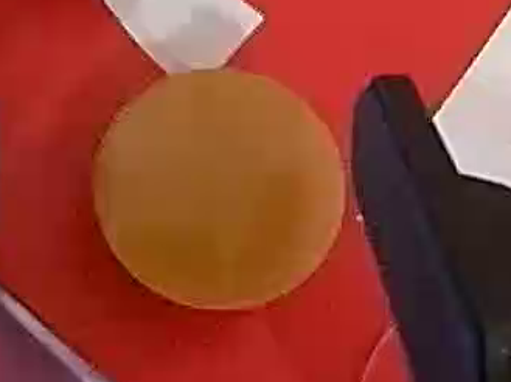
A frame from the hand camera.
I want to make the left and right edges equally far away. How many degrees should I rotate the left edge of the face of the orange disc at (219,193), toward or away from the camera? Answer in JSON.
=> {"turn": "away", "degrees": 6}
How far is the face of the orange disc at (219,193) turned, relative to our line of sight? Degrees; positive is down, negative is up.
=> -5
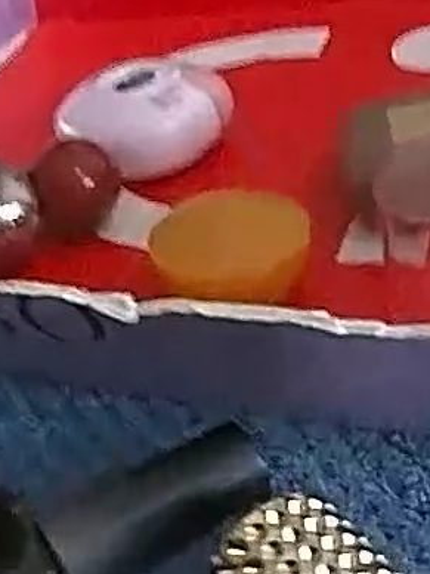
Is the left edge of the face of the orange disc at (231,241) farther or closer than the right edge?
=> farther
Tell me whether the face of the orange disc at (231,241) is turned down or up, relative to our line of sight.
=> up
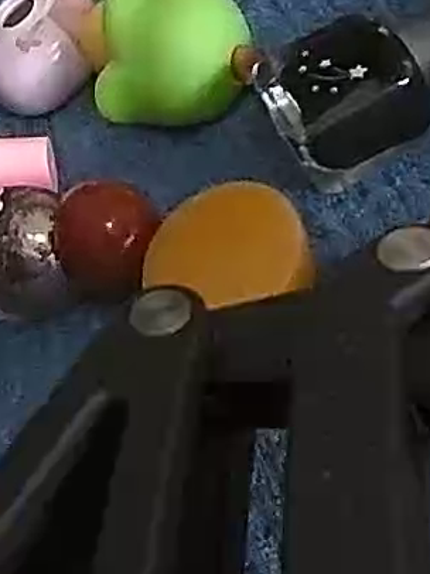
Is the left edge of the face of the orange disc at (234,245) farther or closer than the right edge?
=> farther
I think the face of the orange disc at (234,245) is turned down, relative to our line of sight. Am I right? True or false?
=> false
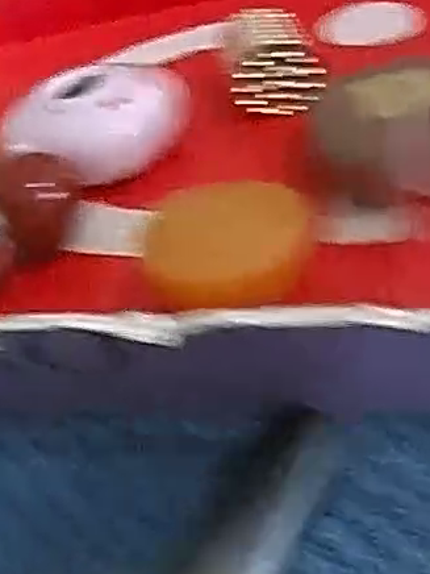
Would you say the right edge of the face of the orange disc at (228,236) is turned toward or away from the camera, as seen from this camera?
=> toward
